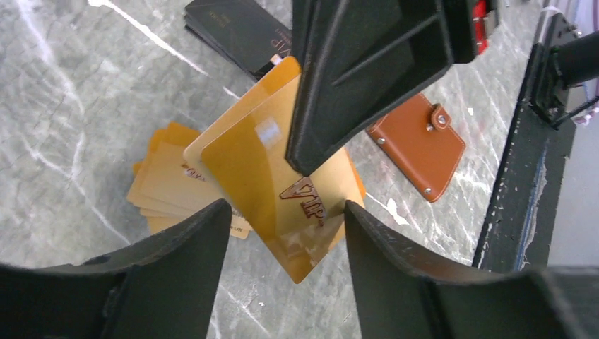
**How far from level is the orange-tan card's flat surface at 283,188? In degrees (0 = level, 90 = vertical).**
23 degrees.

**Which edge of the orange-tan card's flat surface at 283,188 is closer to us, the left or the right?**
Left.

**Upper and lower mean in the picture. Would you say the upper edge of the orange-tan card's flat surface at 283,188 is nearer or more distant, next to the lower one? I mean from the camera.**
Nearer.

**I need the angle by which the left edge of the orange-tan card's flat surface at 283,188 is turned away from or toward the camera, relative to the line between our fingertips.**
Toward by 35 degrees.

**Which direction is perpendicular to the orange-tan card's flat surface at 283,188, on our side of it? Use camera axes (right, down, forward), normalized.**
x=0.57, y=0.23, z=-0.79

